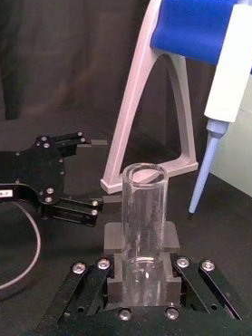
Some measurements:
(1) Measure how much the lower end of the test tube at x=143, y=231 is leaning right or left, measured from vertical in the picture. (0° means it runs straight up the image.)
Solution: Right by 1 deg.
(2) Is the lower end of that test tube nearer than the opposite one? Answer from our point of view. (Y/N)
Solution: N
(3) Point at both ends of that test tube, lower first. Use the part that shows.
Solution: x=144, y=306 and x=142, y=163
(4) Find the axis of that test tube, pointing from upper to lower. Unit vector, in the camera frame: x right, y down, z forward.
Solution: (0.02, 0.94, 0.34)
